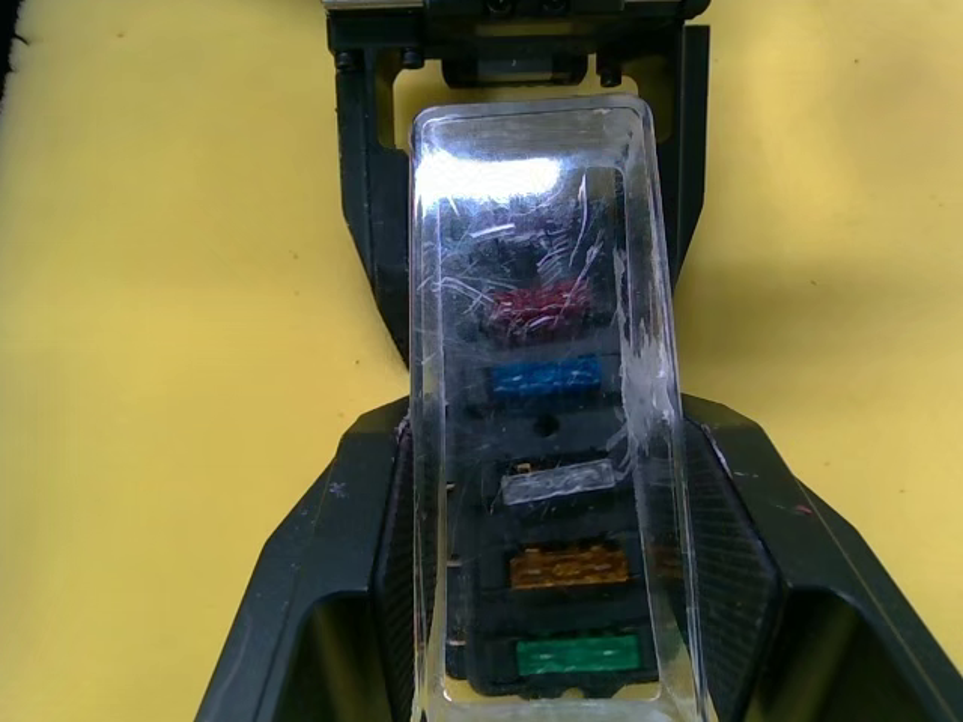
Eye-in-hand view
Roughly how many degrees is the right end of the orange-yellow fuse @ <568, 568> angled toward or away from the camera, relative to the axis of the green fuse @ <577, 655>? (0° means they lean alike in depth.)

Toward by 2°.

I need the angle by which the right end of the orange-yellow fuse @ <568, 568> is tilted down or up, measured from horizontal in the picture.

Up by 5°.

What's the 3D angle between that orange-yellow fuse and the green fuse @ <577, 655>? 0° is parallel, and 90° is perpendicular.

2°.

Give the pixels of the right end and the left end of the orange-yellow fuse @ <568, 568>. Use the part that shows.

<628, 563> and <510, 572>

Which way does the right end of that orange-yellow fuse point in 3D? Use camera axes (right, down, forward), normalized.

[0.99, -0.10, -0.08]

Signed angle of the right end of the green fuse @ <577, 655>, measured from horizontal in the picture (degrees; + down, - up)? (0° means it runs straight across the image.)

-2

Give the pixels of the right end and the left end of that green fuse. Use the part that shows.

<639, 652> and <516, 658>

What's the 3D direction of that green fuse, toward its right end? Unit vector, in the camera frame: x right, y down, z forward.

[1.00, -0.07, -0.06]

